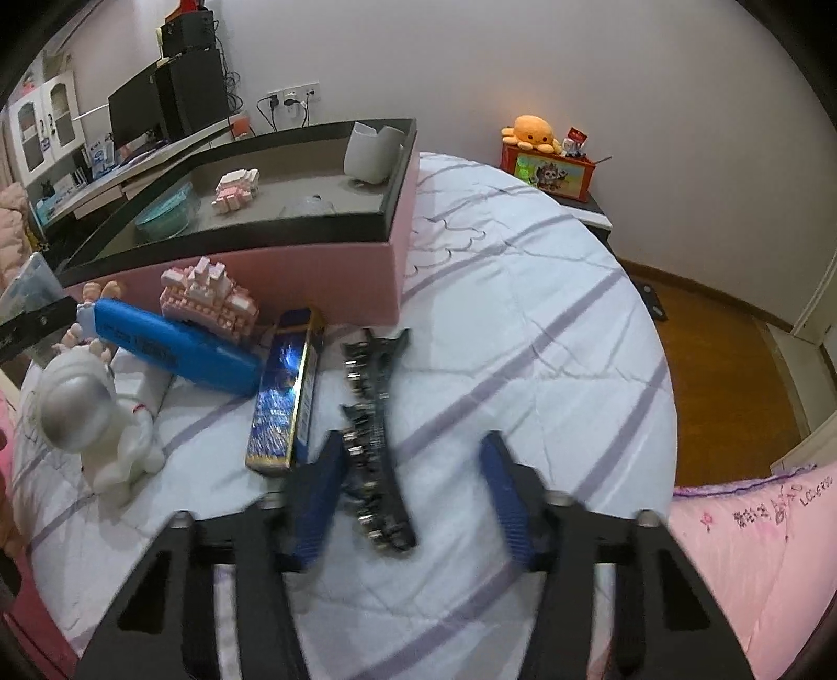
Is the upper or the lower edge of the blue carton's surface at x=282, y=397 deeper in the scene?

The upper edge

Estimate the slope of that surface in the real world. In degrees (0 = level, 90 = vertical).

2°

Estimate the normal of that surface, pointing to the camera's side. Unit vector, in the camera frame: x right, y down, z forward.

(0.00, -0.64, -0.77)

